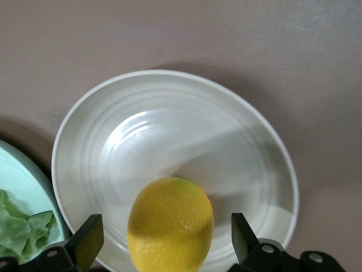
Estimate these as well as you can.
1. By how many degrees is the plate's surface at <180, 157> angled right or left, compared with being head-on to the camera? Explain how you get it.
Normal (right, down, forward): [-0.22, 0.25, -0.94]
Result: left by 14°
